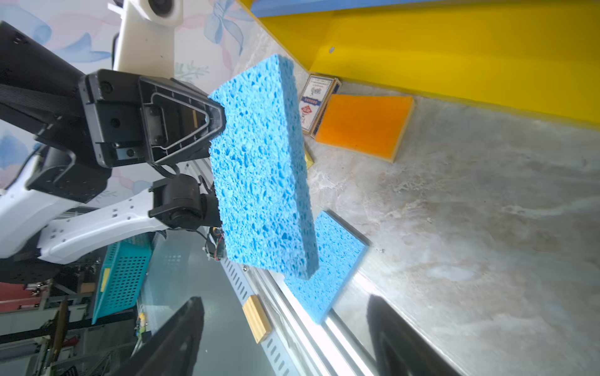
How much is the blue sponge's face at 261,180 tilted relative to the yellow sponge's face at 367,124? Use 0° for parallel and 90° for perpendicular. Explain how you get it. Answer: Normal (right, down, forward): [-0.52, 0.18, -0.84]
Other normal: [-0.62, -0.18, -0.77]
Result: 21 degrees.
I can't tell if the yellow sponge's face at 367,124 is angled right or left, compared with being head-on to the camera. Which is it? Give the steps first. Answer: Normal (right, down, forward): [-0.62, -0.18, -0.77]
Result: Left.
